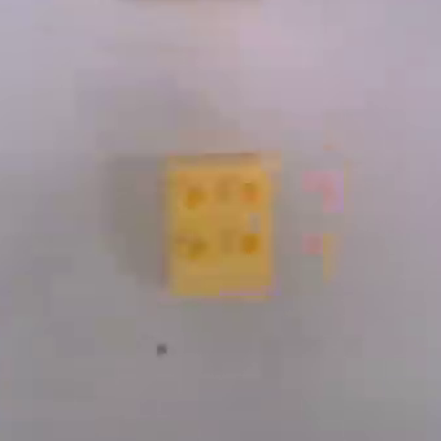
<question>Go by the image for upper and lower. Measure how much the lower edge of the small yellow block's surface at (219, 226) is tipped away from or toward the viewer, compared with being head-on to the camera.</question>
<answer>away from the viewer by 15°</answer>
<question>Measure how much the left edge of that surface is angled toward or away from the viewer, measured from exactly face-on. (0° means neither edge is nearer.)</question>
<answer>toward the viewer by 7°</answer>
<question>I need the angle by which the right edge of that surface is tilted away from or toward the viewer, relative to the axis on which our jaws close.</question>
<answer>away from the viewer by 8°</answer>
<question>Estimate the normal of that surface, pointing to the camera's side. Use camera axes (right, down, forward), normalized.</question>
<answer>(0.12, 0.24, -0.96)</answer>
